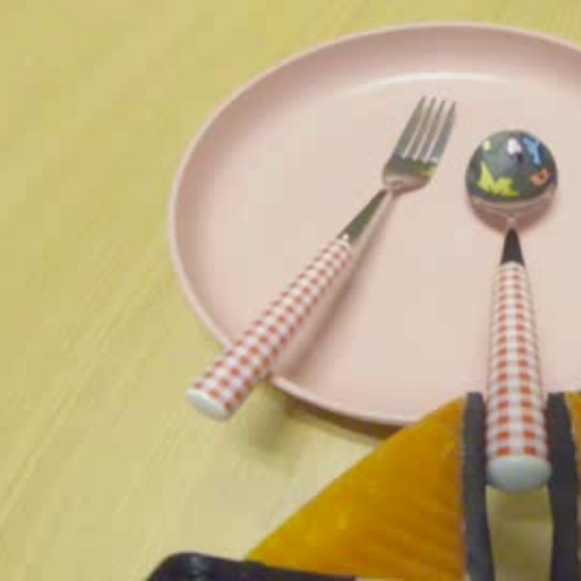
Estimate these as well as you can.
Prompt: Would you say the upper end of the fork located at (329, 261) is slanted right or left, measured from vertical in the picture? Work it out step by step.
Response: Ends: upper (458, 106); lower (206, 415)
Result: Right

